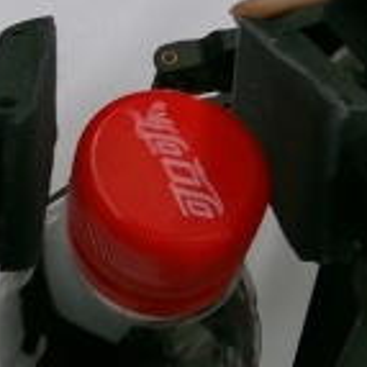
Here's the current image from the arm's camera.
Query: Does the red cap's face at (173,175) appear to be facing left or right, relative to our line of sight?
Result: right
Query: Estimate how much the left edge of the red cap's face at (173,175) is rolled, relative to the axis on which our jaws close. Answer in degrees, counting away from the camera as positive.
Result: -6
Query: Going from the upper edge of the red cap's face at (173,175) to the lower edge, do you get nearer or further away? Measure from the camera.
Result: nearer
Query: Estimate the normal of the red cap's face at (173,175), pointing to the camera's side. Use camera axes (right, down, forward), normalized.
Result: (0.20, -0.56, -0.80)
